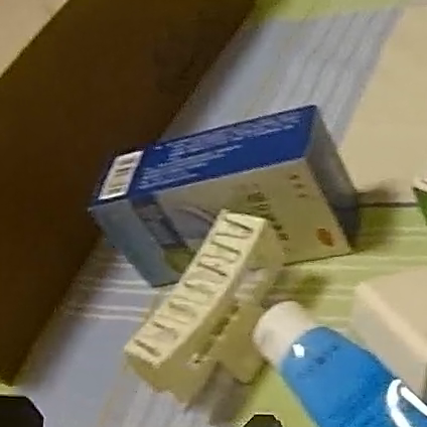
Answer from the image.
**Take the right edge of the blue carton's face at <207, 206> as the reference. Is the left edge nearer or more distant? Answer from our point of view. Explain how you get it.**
Normal (right, down, forward): [-0.20, 0.71, -0.67]
Result: more distant

